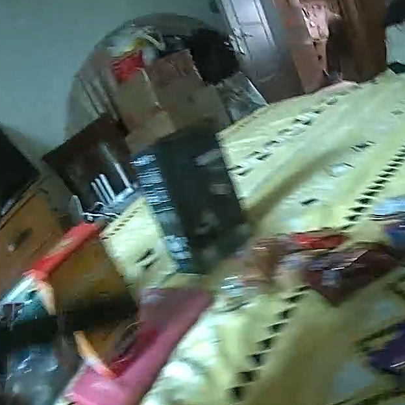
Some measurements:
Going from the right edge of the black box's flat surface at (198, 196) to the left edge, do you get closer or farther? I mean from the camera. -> Closer
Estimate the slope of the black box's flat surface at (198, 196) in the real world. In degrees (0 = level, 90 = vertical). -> 90°
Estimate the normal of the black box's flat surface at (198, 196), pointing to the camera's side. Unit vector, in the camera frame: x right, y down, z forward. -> x=0.45, y=-0.05, z=-0.89
